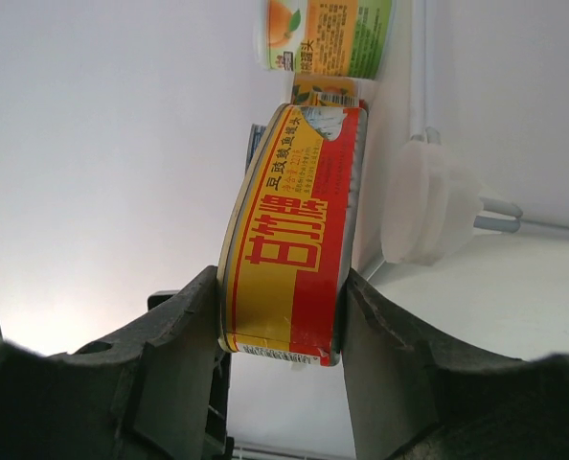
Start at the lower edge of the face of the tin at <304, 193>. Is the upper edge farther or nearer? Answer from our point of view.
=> Farther.
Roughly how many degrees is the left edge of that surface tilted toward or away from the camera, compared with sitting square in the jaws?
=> Away by 2°.
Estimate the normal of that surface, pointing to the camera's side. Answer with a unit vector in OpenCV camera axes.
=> x=-0.03, y=-0.54, z=-0.84
